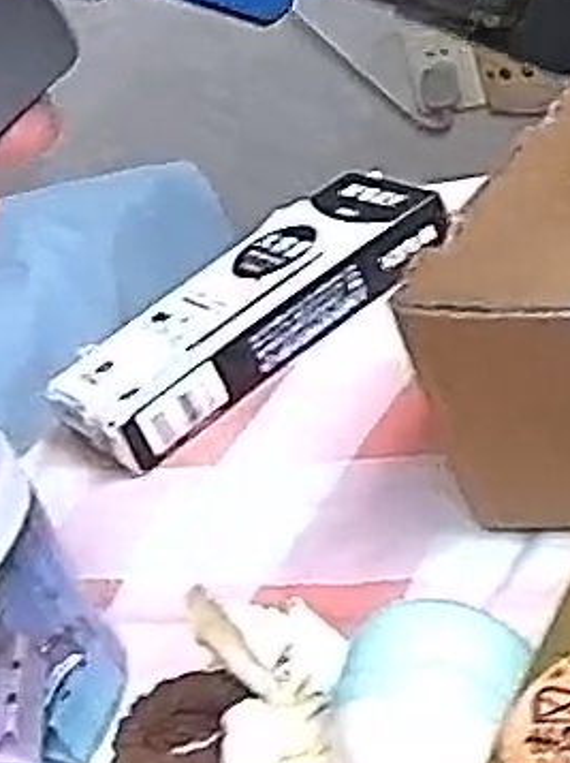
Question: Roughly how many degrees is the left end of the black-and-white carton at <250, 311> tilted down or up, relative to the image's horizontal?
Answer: Down by 37 degrees

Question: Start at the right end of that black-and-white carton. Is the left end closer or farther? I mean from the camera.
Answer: Closer

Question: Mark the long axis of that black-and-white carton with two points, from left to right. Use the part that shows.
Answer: <74, 450> and <433, 179>

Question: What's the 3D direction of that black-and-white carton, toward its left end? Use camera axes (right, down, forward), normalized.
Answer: [-0.75, 0.55, -0.37]

